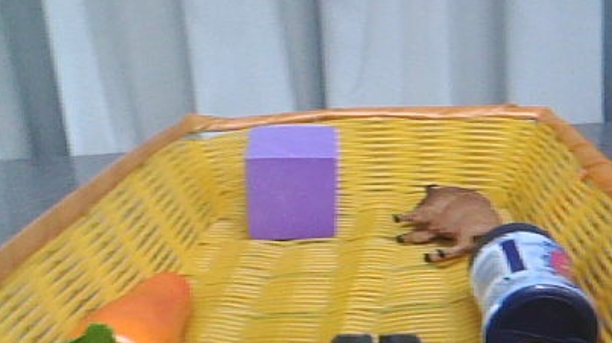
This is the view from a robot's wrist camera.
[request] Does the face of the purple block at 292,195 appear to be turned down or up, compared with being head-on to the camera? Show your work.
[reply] Normal (right, down, forward): x=0.00, y=0.40, z=-0.92
Result: down
